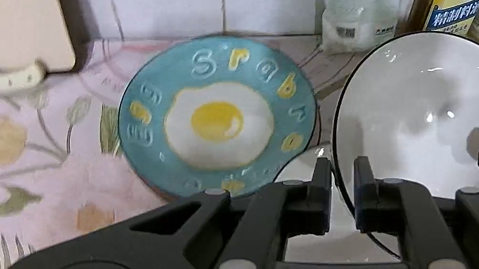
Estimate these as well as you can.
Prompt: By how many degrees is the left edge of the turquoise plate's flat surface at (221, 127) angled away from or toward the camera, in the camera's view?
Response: 7° away

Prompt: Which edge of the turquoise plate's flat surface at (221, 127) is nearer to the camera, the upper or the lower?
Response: Lower

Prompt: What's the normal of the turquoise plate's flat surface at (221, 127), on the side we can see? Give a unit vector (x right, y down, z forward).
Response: x=-0.06, y=-0.55, z=-0.83

